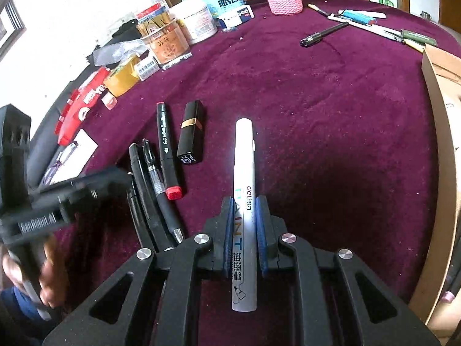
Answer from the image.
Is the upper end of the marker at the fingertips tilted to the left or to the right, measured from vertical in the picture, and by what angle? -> 0 deg.
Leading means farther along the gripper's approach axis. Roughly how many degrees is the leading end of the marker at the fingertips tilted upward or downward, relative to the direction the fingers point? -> 38 deg up.
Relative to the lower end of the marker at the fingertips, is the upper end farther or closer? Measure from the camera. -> Farther.
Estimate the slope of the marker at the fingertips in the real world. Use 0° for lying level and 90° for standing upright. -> 4 deg.
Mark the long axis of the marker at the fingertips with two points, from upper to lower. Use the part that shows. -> (245, 118) and (244, 311)
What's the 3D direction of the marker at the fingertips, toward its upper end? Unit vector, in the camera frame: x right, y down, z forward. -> x=0.05, y=-0.85, z=0.53
